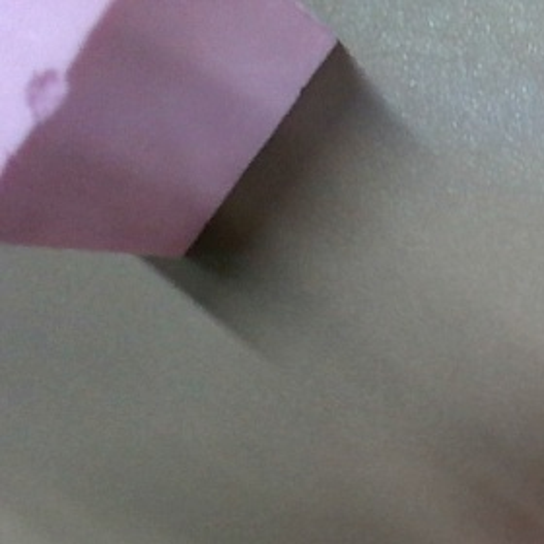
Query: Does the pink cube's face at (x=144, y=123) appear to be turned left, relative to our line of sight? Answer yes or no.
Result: no
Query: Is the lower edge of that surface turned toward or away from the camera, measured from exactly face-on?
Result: away
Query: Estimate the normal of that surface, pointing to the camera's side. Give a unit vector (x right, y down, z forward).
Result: [0.70, 0.63, -0.34]
